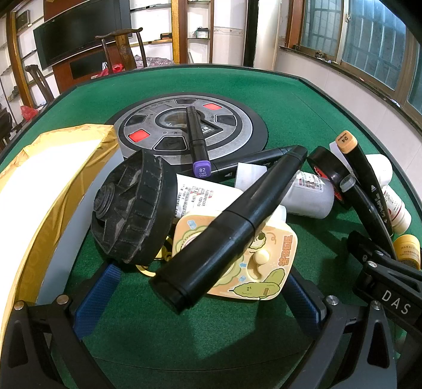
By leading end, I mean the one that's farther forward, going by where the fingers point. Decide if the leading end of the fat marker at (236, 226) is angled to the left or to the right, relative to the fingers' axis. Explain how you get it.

Ends: upper (302, 146); lower (162, 301)
Axis, lower to upper (right, down, forward): (0.64, -0.53, 0.56)
Fingers: (-0.08, -0.20, 0.98)
Result: right

